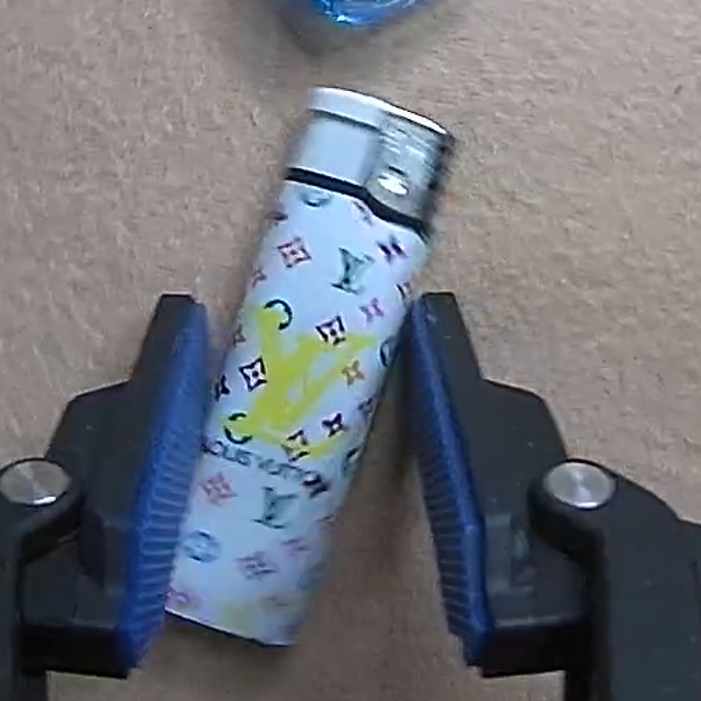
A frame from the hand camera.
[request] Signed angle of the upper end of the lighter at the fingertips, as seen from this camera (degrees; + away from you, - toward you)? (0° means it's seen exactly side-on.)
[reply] -3
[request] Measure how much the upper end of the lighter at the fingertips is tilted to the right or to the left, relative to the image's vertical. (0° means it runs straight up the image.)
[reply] to the right by 18°
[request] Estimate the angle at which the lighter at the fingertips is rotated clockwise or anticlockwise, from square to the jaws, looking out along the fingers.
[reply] clockwise by 20°
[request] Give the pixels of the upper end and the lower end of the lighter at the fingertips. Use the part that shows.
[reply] x=386, y=102 and x=220, y=630
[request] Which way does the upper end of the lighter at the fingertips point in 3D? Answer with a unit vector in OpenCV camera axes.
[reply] [0.29, -0.96, -0.01]
